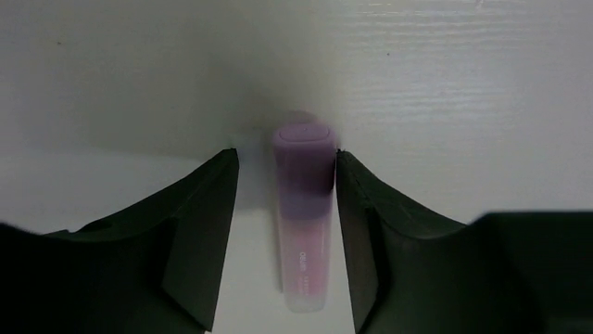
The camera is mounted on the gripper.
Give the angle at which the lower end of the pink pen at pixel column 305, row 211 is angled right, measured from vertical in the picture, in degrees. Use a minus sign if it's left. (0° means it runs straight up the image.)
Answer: 0
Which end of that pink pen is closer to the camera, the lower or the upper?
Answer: the upper end
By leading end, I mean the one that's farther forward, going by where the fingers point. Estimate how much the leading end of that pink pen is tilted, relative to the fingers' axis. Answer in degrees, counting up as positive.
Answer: 74
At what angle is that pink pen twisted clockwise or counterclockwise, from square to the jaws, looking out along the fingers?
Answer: 0 deg
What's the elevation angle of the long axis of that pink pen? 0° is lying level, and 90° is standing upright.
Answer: 3 deg
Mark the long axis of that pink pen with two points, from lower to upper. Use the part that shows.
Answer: column 305, row 312 and column 305, row 122
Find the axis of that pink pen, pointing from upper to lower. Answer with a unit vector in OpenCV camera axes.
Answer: (0.02, 0.73, 0.68)
